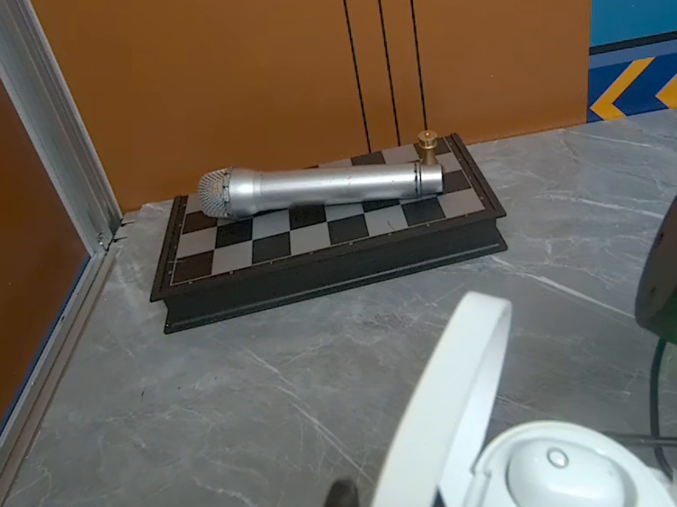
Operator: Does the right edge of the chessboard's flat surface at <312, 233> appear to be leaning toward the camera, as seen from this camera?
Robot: yep
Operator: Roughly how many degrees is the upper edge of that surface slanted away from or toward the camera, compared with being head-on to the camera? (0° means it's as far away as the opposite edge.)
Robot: away from the camera by 53°
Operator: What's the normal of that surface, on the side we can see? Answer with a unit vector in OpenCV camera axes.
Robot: [-0.19, -0.76, -0.62]
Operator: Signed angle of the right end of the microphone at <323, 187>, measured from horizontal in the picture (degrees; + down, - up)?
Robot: -4
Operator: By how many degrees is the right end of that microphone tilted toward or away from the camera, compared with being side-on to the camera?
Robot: toward the camera by 9°
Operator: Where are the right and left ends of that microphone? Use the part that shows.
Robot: <443, 179> and <196, 196>
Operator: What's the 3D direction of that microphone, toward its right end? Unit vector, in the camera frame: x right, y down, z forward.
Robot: [0.99, -0.06, -0.13]
